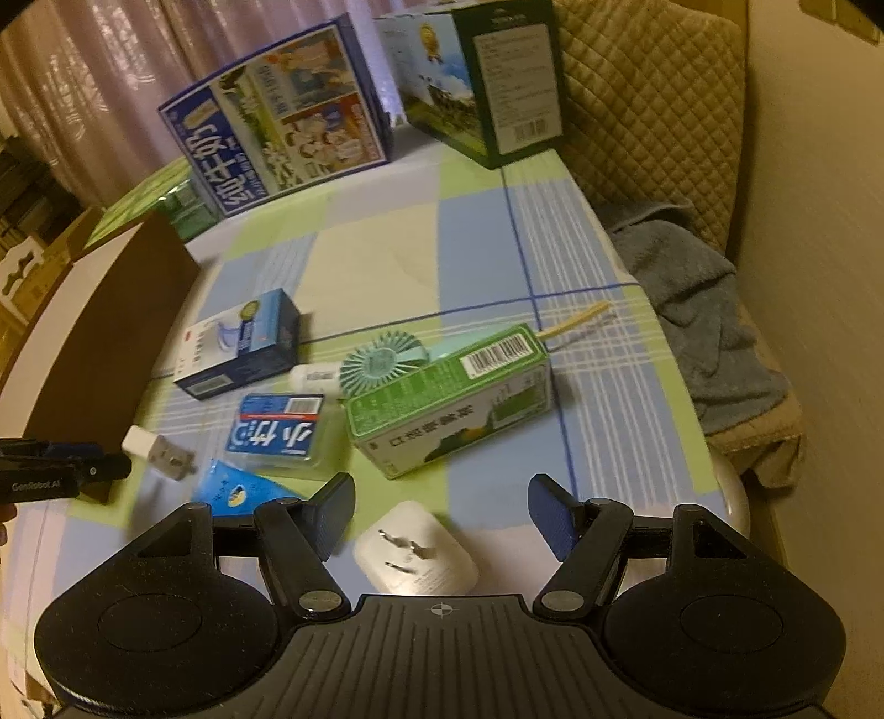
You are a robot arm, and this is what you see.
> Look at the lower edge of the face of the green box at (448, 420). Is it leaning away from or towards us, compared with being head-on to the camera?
away from us
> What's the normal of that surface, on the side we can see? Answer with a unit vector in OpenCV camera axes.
(0.32, 0.67, -0.68)
